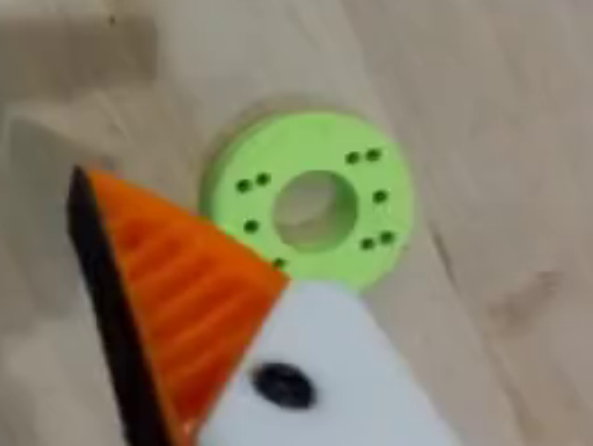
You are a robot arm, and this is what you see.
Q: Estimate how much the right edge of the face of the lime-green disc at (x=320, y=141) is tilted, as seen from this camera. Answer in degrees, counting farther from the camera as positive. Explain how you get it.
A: Normal (right, down, forward): (0.41, 0.18, -0.89)
Result: 26
